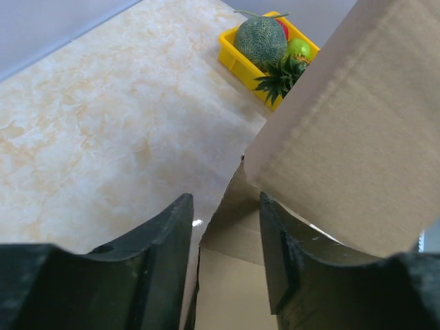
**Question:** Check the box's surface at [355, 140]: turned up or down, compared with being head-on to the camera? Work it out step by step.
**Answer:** Normal (right, down, forward): (0.06, 0.30, -0.95)
Result: down

